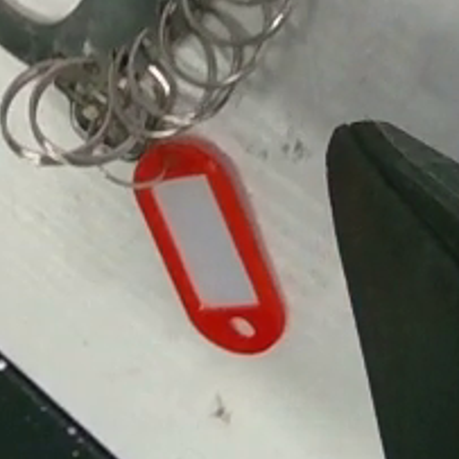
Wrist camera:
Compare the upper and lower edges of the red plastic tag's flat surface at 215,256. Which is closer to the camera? upper
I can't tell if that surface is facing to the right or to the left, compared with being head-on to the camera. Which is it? left
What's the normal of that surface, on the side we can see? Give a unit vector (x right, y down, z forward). [-0.44, 0.49, -0.75]
